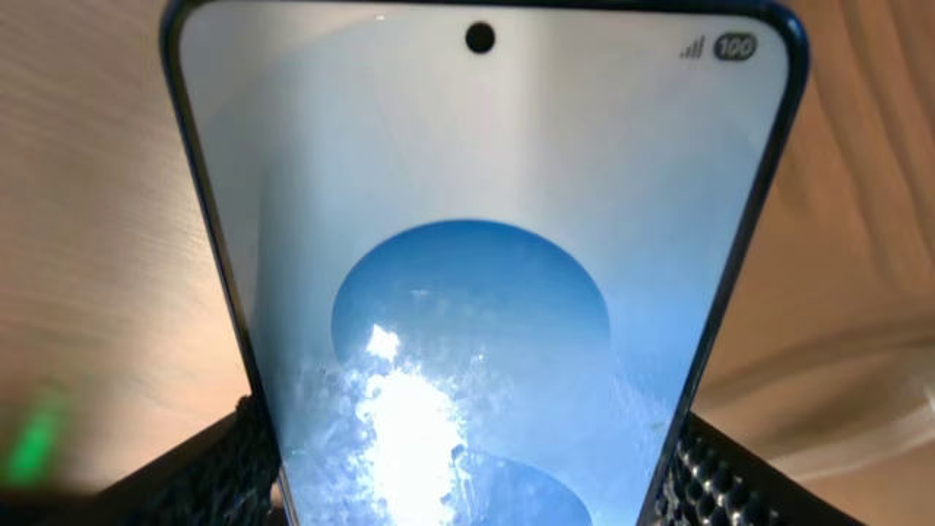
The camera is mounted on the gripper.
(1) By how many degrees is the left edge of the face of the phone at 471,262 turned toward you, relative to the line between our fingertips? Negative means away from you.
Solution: 0
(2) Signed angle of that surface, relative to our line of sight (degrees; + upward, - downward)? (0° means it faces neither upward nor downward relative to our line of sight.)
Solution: -26
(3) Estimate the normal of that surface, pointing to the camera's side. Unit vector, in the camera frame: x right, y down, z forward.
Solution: (-0.02, 0.43, -0.90)
